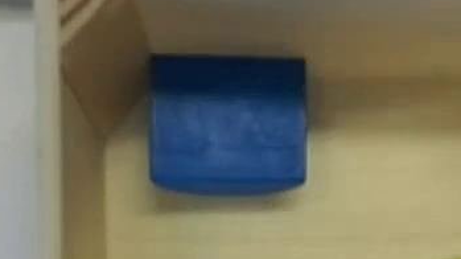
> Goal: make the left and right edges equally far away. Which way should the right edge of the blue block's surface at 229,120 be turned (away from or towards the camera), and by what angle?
turn it 1 deg towards the camera
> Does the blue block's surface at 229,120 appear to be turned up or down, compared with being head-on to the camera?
up
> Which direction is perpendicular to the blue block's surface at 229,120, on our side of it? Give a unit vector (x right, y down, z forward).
[0.02, -0.14, -0.99]
